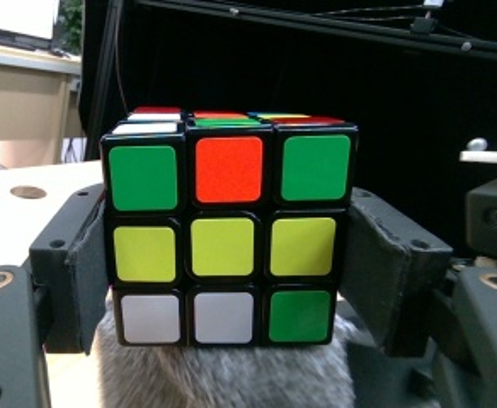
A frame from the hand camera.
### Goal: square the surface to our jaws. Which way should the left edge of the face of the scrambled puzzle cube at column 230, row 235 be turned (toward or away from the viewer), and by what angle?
Turn it 3° toward the viewer.

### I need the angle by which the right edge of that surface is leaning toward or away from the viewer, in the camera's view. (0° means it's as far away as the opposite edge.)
5° away from the viewer.

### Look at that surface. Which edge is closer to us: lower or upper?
The upper edge.

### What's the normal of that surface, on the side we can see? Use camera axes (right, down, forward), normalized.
[0.12, 0.30, -0.95]

